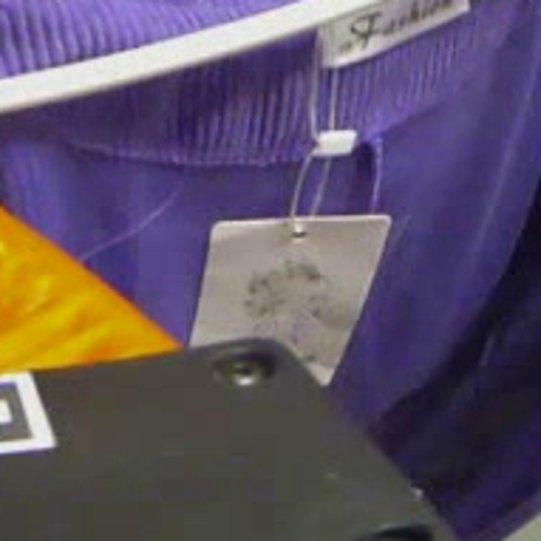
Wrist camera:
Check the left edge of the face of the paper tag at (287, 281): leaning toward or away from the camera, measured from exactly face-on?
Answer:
toward
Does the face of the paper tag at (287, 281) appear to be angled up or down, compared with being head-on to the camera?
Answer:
down
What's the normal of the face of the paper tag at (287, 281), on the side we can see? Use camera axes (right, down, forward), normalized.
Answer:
(0.36, 0.59, -0.72)
